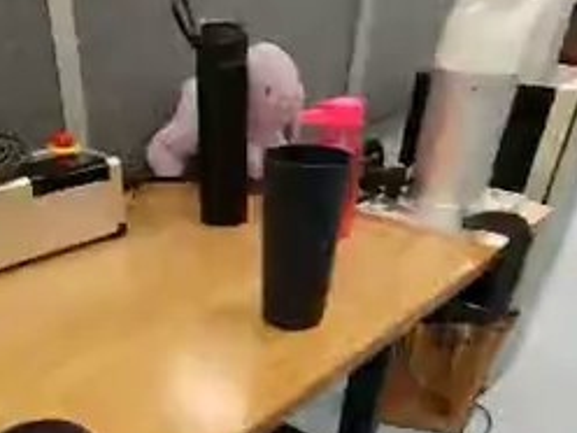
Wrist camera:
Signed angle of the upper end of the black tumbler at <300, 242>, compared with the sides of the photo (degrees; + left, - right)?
-7
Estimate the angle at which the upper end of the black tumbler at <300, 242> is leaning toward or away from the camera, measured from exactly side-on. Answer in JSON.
{"direction": "toward", "degrees": 23}
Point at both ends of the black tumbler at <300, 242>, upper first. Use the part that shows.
<311, 144> and <290, 329>
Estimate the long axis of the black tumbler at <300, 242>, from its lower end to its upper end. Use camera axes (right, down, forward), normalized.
(0.07, -0.93, -0.35)
